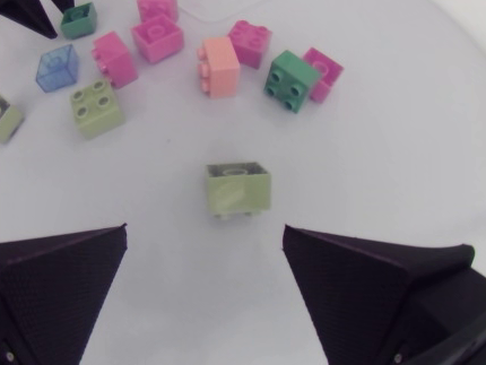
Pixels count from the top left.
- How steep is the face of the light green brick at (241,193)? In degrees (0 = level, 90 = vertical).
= 26°
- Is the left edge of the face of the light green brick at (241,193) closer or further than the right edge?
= Closer
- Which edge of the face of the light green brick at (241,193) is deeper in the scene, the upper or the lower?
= Lower
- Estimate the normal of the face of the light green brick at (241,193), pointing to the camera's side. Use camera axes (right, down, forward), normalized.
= x=0.16, y=0.15, z=-0.98
